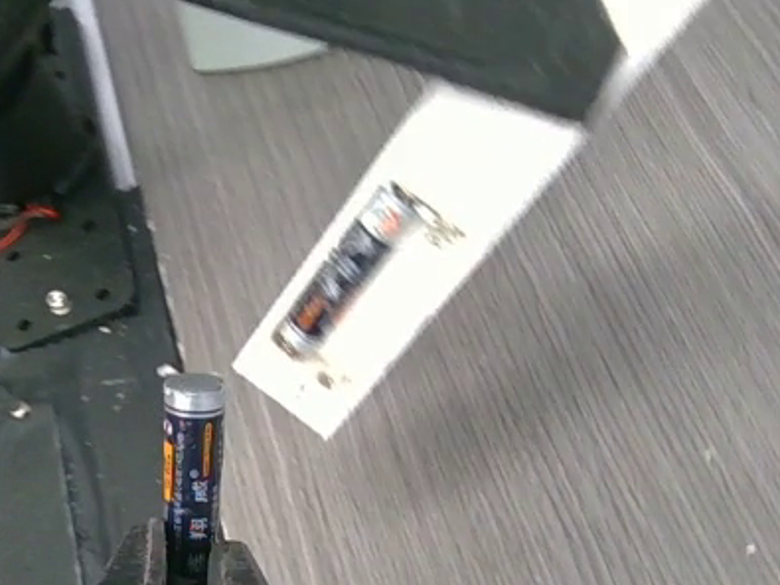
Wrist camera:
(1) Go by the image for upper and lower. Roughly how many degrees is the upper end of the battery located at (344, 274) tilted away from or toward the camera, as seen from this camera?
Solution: 18° toward
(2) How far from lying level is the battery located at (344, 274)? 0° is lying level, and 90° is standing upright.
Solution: 33°
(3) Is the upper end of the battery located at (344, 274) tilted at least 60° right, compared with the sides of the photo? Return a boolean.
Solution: false
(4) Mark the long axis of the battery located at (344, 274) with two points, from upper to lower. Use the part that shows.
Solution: (406, 192) and (286, 352)
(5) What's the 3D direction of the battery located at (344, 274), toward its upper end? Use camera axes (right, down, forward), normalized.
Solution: x=0.59, y=-0.76, z=-0.29
